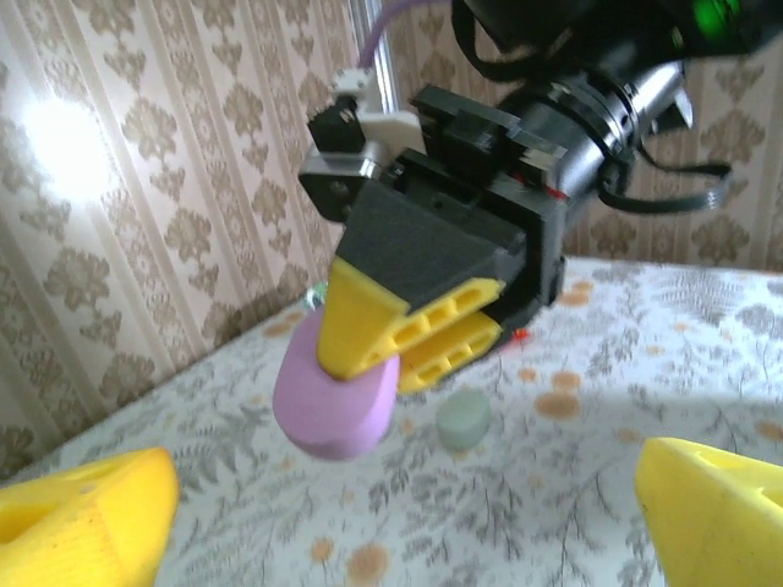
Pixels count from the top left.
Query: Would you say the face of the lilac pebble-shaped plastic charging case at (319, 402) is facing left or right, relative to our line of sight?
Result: Left
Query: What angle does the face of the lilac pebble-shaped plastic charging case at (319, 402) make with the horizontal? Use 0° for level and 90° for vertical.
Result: 31 degrees
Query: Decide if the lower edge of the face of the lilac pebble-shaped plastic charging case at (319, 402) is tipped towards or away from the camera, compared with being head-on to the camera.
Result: Towards
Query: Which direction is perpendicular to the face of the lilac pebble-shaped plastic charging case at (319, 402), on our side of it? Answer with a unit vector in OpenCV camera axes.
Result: [-0.23, -0.54, -0.81]
